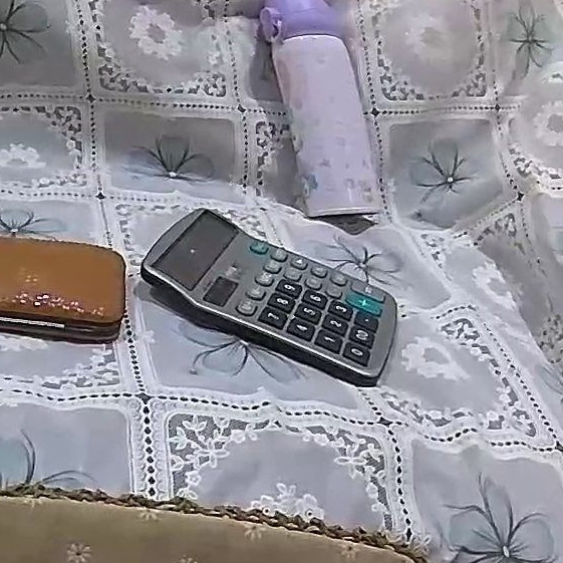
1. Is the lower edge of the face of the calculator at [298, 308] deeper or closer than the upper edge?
Closer.
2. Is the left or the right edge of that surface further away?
Right.
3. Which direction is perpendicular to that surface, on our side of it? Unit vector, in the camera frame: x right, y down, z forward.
[0.27, -0.85, -0.46]
